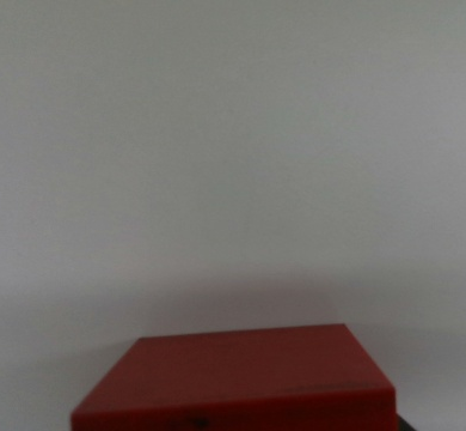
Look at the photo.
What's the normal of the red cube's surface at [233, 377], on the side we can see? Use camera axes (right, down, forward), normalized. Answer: (-0.05, -1.00, -0.07)
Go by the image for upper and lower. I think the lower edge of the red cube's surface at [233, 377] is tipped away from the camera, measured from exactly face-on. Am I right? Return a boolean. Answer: False
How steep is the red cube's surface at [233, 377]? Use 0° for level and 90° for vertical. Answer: 88°.
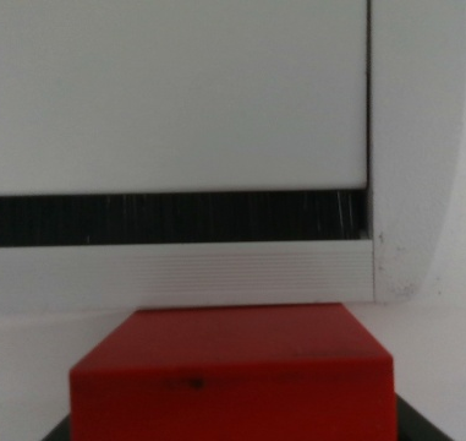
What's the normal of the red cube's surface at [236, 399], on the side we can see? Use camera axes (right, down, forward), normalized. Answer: (-0.01, -0.06, -1.00)
